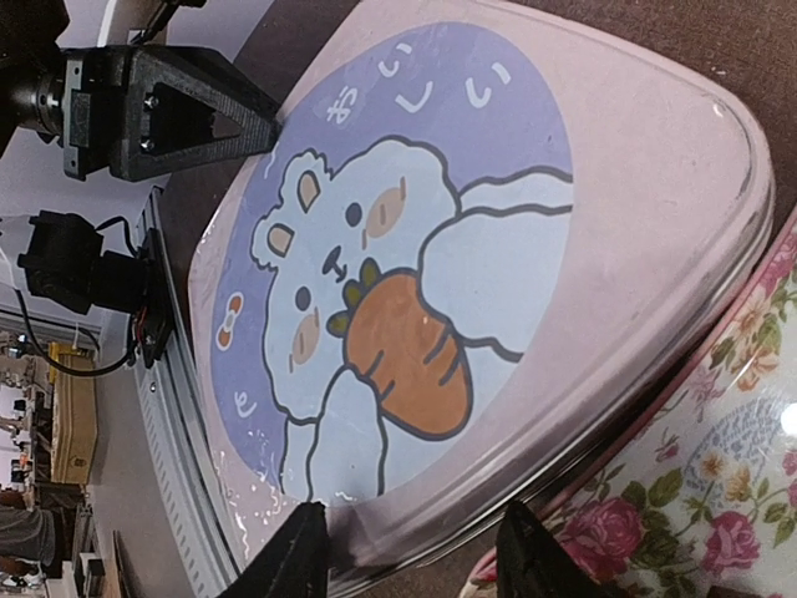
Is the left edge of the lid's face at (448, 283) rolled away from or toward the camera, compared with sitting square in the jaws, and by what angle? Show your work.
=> Normal (right, down, forward): (-0.67, -0.22, -0.71)
Line between the fingertips: (1.00, -0.02, -0.03)
Result: away from the camera by 40 degrees
